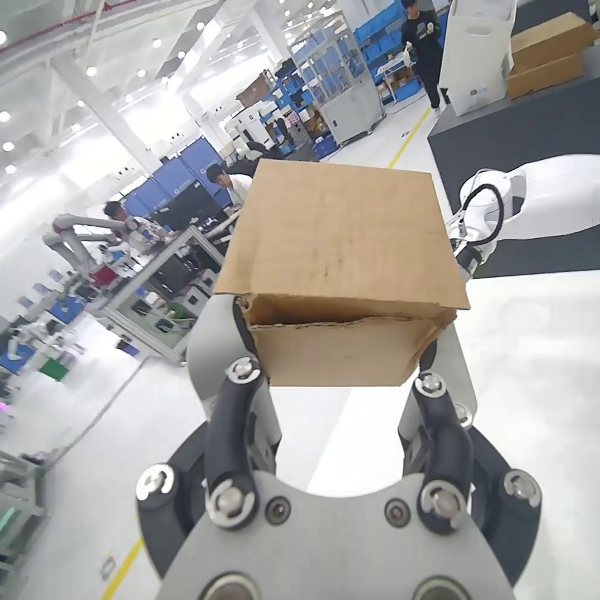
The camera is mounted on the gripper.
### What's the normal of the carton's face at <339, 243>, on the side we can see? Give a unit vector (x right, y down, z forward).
x=-0.07, y=-0.55, z=-0.83

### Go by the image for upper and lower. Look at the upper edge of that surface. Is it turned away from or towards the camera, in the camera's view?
Away

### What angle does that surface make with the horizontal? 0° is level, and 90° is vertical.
38 deg

